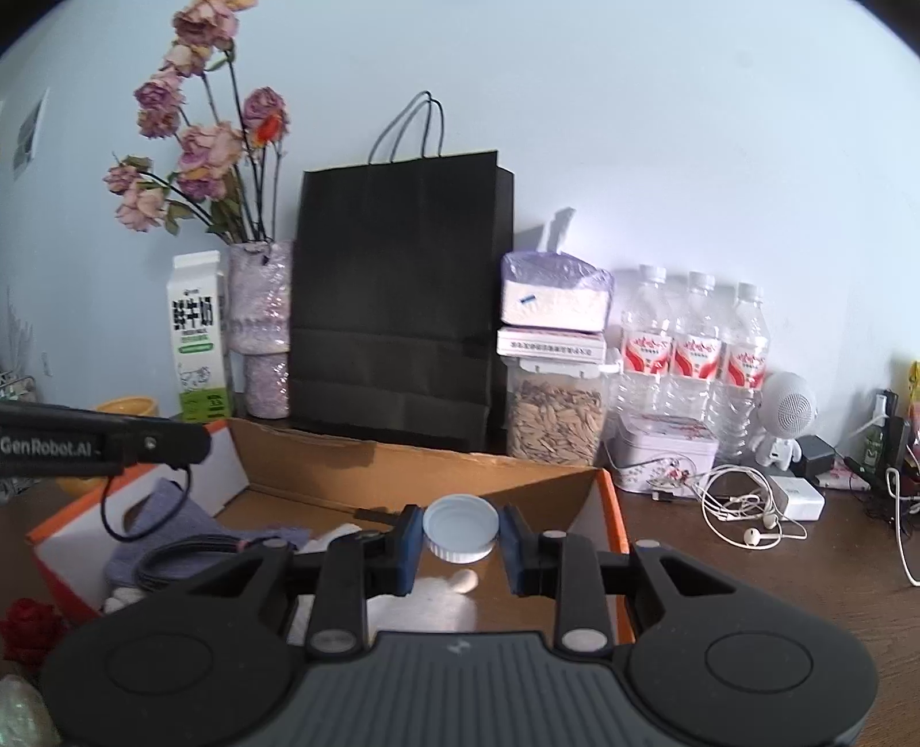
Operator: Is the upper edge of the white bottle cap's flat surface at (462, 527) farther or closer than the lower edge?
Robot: farther
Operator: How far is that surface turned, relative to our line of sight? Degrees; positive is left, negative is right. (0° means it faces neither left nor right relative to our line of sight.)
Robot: 0
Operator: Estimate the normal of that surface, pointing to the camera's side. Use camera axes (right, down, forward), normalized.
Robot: [0.00, -0.87, -0.49]
